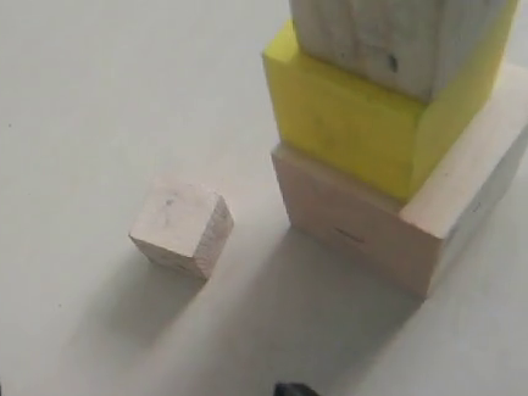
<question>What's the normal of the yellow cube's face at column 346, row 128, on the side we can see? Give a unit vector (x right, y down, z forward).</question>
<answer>(-0.58, 0.76, -0.30)</answer>
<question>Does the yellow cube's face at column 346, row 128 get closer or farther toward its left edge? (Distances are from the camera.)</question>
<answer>Farther.</answer>
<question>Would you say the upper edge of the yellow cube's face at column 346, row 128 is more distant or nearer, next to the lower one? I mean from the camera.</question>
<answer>Nearer.</answer>
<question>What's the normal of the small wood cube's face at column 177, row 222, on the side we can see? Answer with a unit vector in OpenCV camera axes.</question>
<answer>(-0.14, -0.45, -0.88)</answer>
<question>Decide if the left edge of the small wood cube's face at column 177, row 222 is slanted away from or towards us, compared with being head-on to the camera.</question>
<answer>Away.</answer>
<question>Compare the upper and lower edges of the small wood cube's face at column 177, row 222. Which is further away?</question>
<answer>Upper.</answer>
